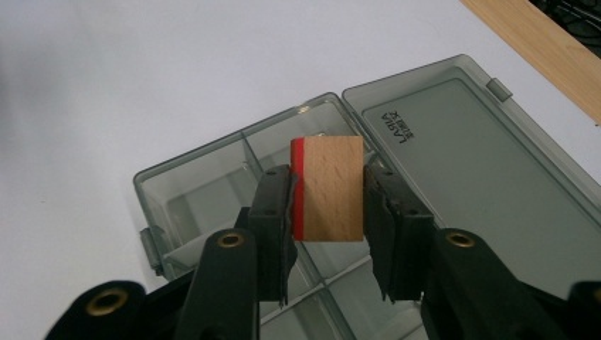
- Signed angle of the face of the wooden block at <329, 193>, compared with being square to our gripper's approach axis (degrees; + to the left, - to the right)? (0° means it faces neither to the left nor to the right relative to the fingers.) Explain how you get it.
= Normal (right, down, forward): (0.01, 0.08, -1.00)
Fingers: (-0.01, -0.31, 0.95)
Result: 0
